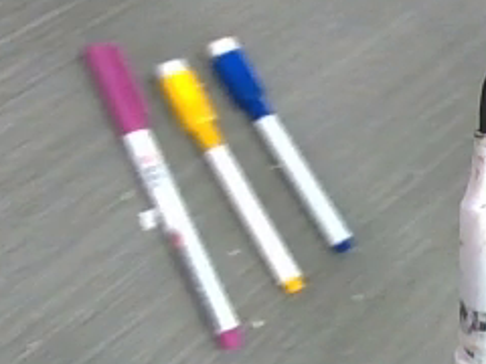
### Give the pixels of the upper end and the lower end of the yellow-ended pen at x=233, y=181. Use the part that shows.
x=165, y=62 and x=296, y=291

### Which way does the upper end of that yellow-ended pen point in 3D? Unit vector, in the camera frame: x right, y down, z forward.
(-0.47, -0.87, 0.18)

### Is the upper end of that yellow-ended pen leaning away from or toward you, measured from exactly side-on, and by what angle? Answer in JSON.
{"direction": "away", "degrees": 11}

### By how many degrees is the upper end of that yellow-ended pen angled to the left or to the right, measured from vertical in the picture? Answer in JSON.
{"direction": "left", "degrees": 30}

